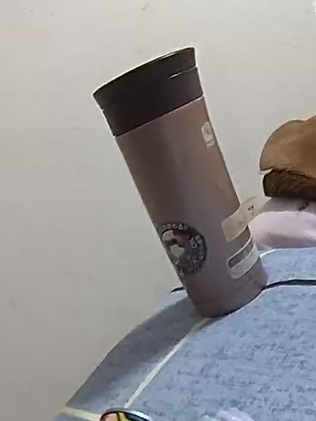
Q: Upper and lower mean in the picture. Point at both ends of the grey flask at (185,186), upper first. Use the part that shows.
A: (142,64) and (238,309)
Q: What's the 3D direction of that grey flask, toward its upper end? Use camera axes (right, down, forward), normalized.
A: (-0.43, -0.88, -0.19)
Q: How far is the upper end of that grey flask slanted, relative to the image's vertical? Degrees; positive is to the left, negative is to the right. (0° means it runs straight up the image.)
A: 21
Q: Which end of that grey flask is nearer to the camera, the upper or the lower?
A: upper
